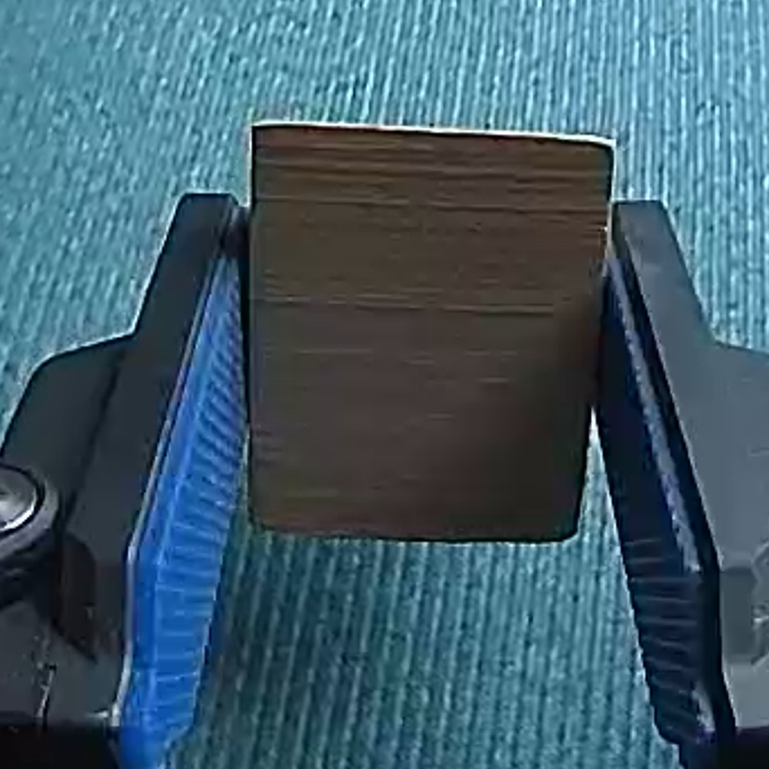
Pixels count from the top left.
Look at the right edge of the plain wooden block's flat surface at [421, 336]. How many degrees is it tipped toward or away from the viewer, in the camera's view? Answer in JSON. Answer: {"direction": "toward", "degrees": 2}
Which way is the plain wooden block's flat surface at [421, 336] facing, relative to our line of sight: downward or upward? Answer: Down.
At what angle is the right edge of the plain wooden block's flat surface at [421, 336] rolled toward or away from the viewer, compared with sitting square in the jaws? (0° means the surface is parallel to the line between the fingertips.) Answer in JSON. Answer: {"direction": "toward", "degrees": 3}
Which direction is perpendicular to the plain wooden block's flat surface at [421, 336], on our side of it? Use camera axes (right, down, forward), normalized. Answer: x=-0.06, y=0.44, z=-0.90
